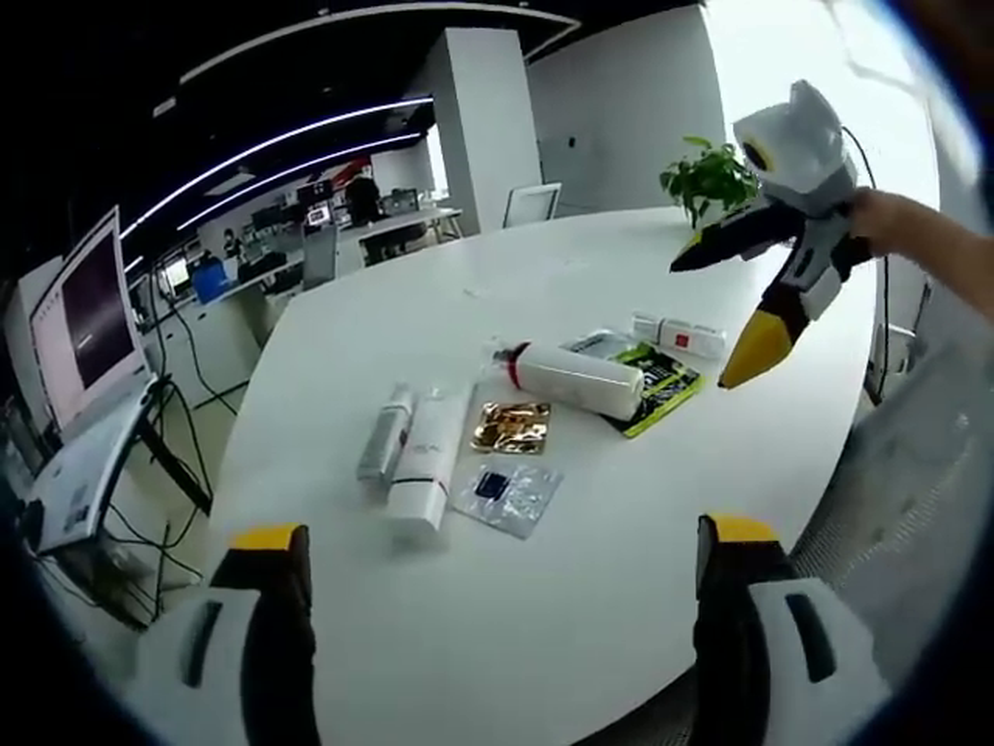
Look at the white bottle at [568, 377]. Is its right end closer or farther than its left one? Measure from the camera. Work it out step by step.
Ends: right [641, 399]; left [494, 357]
Axis, left to right (right, down, forward): [0.80, 0.25, -0.55]
Result: closer
